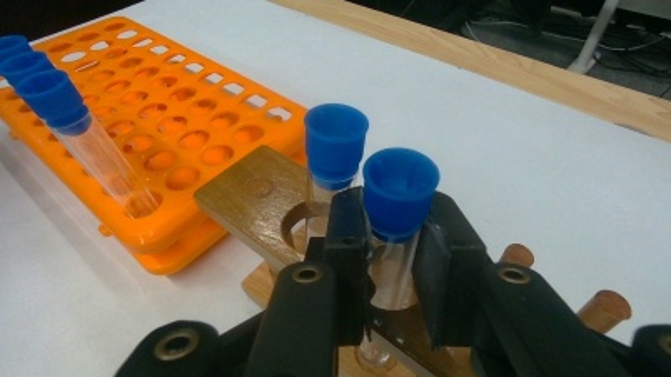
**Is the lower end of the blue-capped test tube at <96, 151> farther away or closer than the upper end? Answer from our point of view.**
farther away

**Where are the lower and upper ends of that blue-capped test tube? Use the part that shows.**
<148, 214> and <31, 75>

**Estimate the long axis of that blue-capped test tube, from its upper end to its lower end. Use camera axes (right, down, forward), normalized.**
[0.07, 0.62, 0.78]

